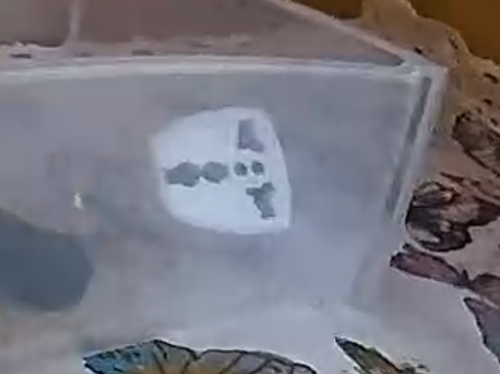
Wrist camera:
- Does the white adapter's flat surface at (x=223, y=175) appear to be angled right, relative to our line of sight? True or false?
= true
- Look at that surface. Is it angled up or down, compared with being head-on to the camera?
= down
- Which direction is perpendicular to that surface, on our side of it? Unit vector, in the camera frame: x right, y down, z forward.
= (0.63, 0.51, -0.59)
